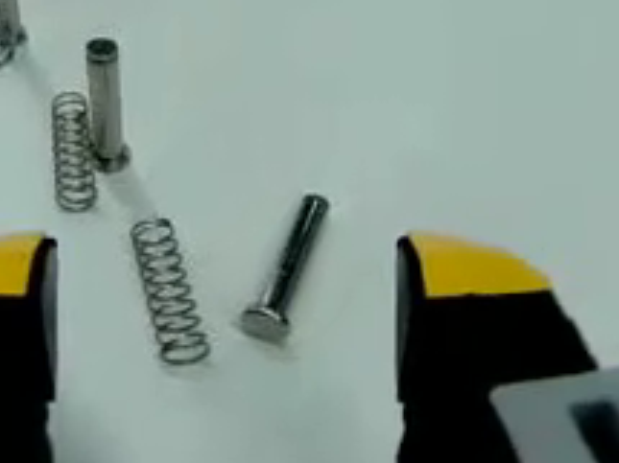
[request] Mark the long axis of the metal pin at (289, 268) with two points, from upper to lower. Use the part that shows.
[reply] (317, 195) and (259, 339)
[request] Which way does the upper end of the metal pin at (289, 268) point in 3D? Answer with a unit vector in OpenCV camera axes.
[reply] [0.26, -0.75, 0.61]
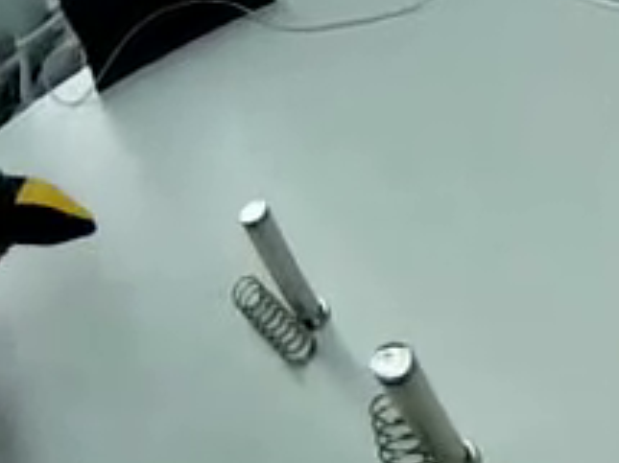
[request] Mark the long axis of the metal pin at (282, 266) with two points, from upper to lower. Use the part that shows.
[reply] (248, 204) and (319, 328)
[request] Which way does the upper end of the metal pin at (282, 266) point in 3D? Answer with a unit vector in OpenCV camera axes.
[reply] [-0.38, -0.72, -0.58]
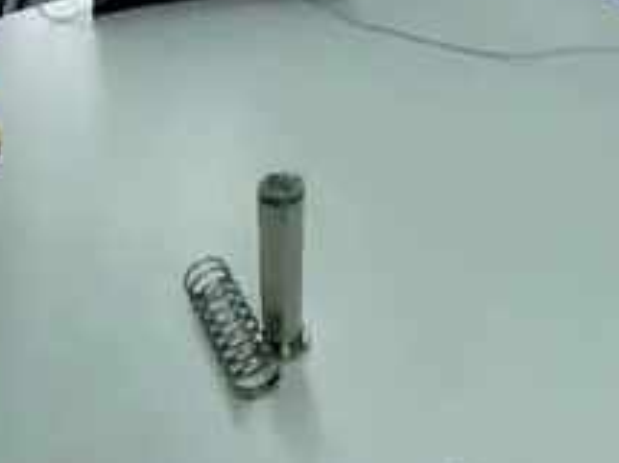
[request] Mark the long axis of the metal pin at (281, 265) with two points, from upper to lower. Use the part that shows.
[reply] (281, 173) and (284, 358)
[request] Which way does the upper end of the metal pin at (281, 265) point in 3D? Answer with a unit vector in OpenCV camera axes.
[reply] [0.01, -0.79, -0.61]
